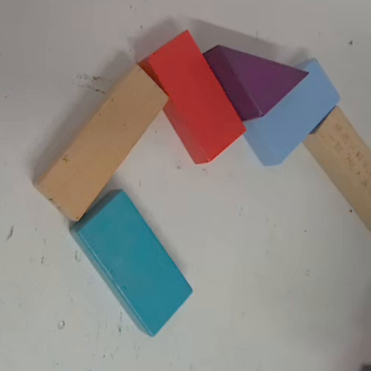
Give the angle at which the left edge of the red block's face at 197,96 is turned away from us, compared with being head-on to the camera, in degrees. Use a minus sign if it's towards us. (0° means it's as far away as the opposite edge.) -33
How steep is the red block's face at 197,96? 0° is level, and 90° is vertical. 3°
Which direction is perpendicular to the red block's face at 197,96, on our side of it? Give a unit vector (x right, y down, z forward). (0.52, 0.01, -0.86)
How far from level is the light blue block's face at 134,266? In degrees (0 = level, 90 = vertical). 1°
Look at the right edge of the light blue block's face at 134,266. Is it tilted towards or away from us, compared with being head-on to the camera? away
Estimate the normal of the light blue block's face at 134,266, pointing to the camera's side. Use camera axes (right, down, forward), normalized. (0.55, -0.04, -0.83)
